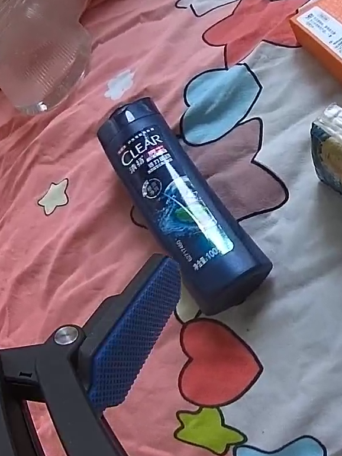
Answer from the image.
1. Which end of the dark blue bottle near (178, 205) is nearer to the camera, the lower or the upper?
Lower
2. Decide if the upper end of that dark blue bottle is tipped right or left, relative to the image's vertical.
Left
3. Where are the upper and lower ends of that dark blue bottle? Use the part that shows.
(121, 105) and (243, 300)
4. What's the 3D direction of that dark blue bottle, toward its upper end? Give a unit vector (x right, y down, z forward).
x=-0.46, y=-0.75, z=0.48
